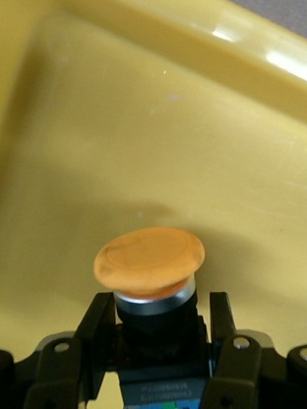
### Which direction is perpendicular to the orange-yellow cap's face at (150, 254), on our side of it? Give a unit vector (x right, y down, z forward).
(-0.11, -0.90, -0.43)

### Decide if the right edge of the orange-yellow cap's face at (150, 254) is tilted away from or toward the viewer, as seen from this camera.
toward

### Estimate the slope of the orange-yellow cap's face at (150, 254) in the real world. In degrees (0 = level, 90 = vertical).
83°

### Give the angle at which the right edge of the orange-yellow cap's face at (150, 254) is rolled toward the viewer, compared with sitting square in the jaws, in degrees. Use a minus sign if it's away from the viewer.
4

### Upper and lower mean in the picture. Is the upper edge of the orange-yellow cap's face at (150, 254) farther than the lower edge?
yes

